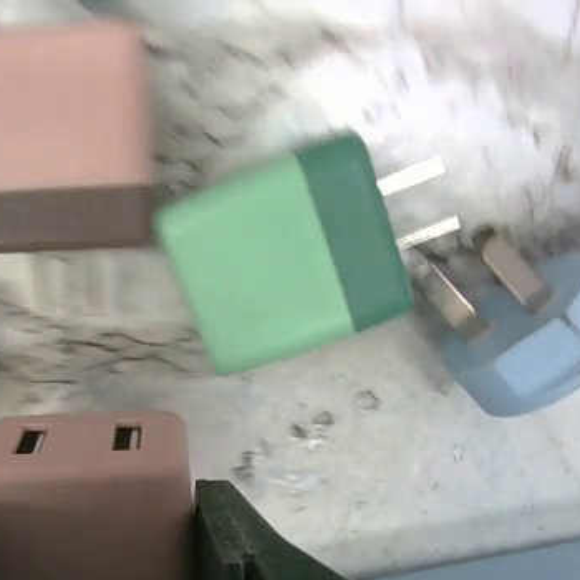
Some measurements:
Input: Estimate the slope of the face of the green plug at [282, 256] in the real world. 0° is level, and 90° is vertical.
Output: 2°.
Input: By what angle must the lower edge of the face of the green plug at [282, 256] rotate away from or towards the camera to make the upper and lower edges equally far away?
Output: Turn it towards the camera by 6°.
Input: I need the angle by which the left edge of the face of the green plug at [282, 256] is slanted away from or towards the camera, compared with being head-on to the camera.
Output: Towards the camera by 6°.
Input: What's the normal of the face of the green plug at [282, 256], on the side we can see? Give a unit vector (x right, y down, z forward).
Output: [0.11, 0.16, -0.98]
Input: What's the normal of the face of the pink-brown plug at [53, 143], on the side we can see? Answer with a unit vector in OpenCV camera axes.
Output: [0.14, 0.12, -0.98]
